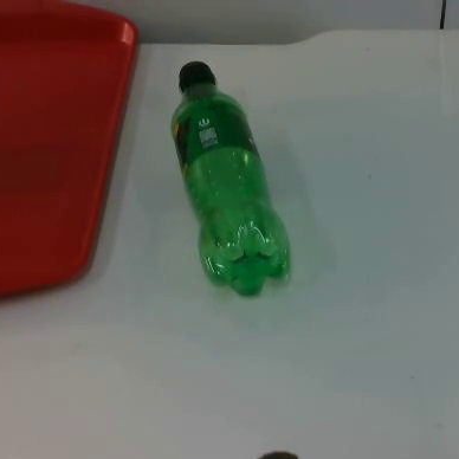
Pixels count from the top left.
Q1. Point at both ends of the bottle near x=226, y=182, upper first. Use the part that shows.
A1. x=190, y=62 and x=259, y=292

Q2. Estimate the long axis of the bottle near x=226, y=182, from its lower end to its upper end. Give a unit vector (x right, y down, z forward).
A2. (-0.21, -0.76, 0.61)

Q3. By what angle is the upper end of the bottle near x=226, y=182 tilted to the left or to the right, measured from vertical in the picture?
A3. 17 deg left

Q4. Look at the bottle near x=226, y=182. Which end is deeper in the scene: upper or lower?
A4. Upper

